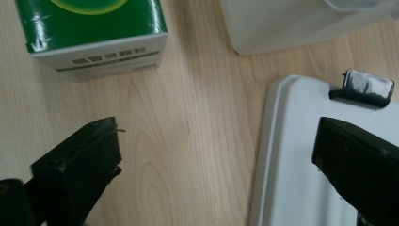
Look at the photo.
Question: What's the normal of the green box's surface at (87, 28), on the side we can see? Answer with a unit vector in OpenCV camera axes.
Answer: x=0.26, y=-0.02, z=-0.97

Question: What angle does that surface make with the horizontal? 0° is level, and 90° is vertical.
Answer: 2 degrees.

